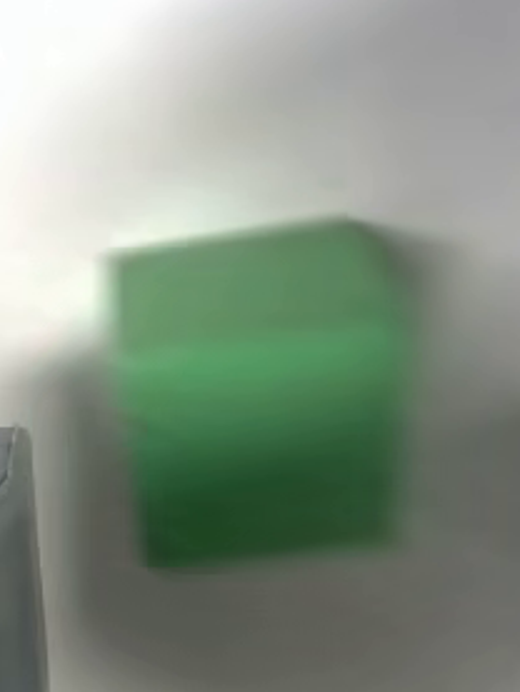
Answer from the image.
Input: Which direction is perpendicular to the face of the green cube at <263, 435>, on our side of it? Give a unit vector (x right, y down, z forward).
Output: [0.17, 0.32, -0.93]
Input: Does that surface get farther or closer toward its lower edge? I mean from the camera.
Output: farther
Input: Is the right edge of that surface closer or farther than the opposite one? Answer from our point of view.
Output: farther
